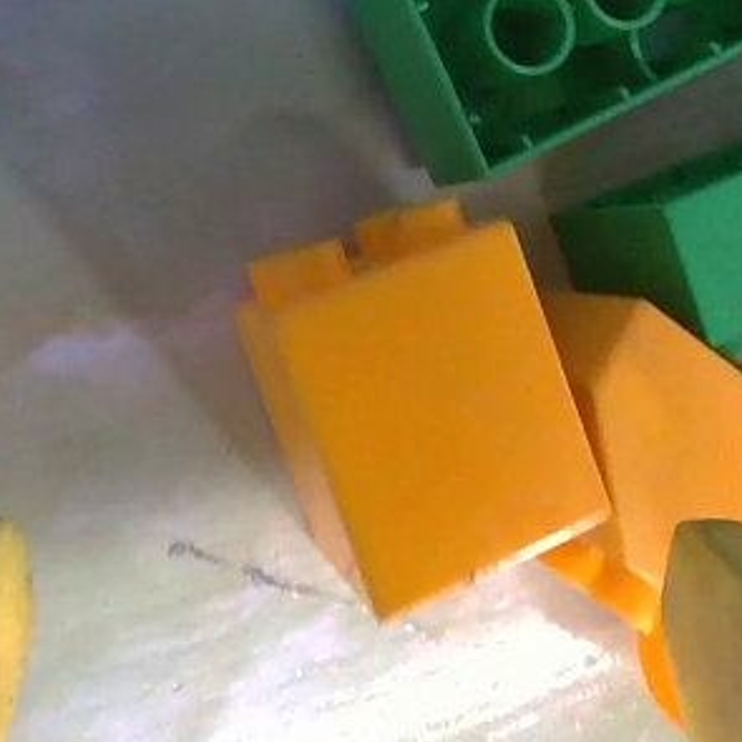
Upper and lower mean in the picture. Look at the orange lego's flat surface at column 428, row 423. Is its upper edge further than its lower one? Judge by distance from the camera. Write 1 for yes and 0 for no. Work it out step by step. Normal (right, down, forward): (0.28, 0.11, -0.95)
Result: 0
